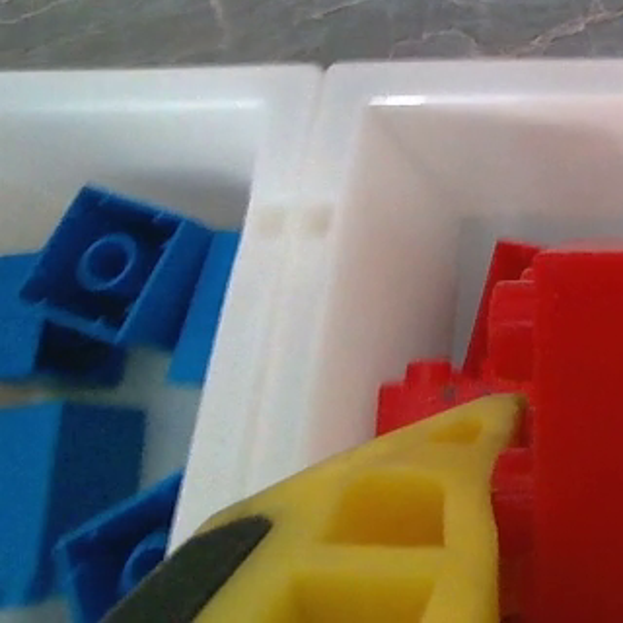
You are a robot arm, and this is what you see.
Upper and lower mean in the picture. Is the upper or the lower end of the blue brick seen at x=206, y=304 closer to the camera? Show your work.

Ends: upper x=228, y=231; lower x=183, y=382
Axis, lower to upper (right, down, forward): [0.19, -0.97, 0.17]
Result: lower

